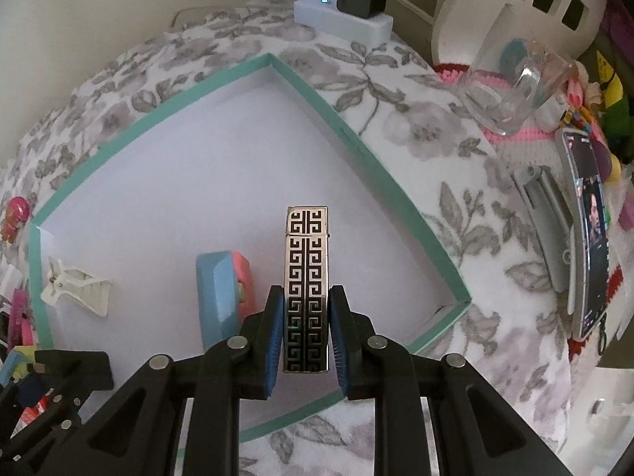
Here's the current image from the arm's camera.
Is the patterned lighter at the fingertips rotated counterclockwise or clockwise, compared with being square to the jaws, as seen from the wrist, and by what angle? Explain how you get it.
Ends: upper (306, 205); lower (306, 373)
Axis, lower to upper (right, down, forward): (-0.02, -0.95, 0.30)
Fingers: (-0.05, -0.31, 0.95)
Result: 0 deg.
